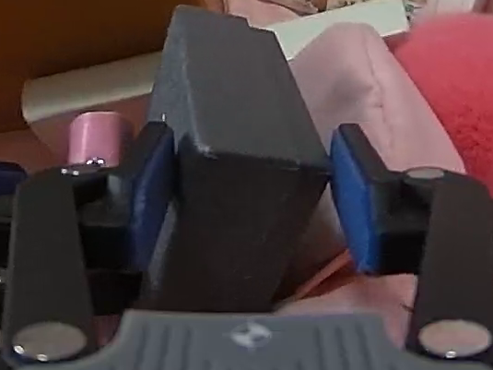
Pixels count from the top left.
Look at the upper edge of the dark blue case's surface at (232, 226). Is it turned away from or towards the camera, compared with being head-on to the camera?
towards
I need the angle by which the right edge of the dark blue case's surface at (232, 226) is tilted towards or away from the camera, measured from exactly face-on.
away by 10 degrees
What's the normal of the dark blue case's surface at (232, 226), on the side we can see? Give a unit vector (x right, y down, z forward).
(0.15, 0.62, -0.77)
